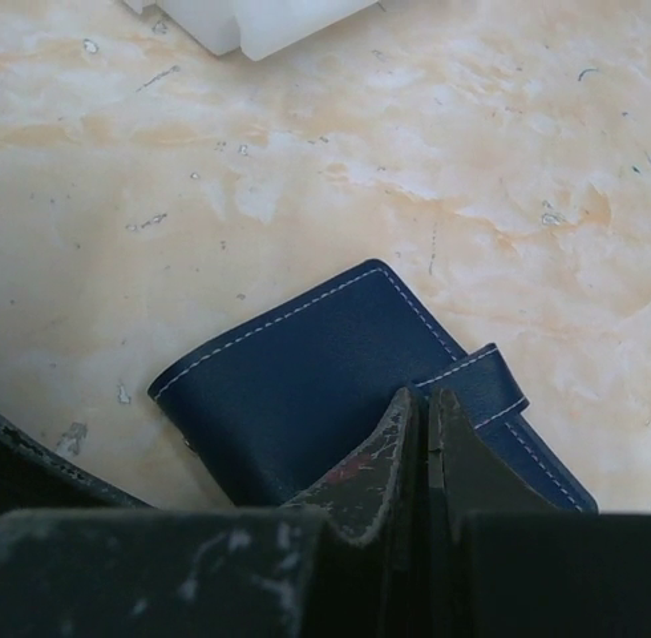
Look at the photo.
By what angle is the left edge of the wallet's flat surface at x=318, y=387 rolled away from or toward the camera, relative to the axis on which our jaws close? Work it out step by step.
Normal (right, down, forward): [0.12, -0.31, -0.94]
Line between the fingertips: [0.98, 0.01, -0.19]
Result: toward by 17 degrees
